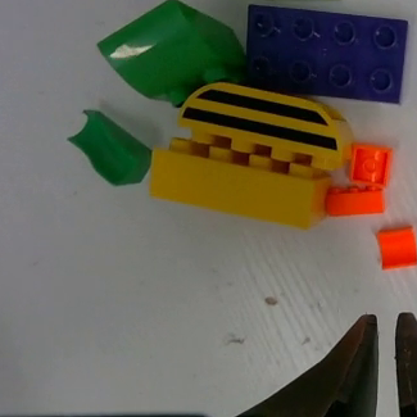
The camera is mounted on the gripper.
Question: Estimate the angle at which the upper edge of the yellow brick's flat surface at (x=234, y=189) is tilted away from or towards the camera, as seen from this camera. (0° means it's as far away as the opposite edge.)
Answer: Towards by 6 degrees.

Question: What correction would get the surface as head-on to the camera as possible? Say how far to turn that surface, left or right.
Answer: Turn it right by 22 degrees.

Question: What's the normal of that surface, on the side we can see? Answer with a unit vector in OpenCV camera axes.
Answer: x=-0.42, y=0.13, z=-0.90

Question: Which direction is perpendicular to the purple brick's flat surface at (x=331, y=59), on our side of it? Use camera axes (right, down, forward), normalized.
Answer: x=-0.40, y=0.17, z=-0.90

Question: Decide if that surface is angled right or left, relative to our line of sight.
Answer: Left.

